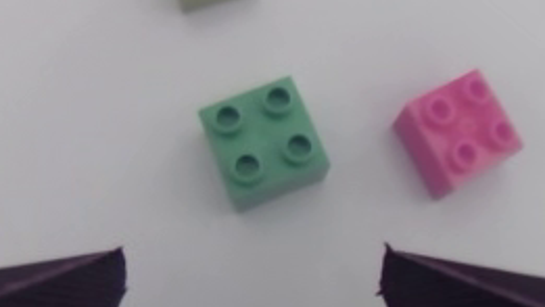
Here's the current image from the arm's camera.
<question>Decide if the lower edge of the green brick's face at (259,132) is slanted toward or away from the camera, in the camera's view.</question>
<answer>toward</answer>
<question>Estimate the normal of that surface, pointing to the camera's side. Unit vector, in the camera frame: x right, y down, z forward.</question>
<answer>[0.01, -0.23, -0.97]</answer>
